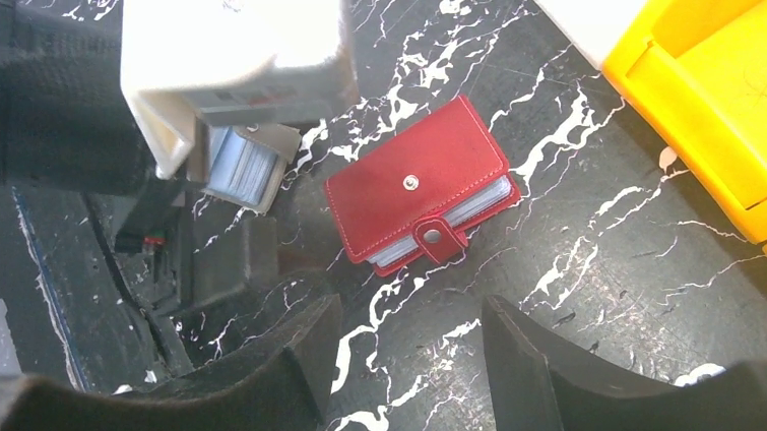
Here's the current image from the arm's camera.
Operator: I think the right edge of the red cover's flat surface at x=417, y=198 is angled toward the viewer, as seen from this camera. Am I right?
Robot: yes
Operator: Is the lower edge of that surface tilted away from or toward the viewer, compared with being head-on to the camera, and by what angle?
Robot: toward by 23 degrees
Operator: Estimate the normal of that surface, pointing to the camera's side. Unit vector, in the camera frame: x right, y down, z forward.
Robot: [-0.43, -0.34, -0.84]
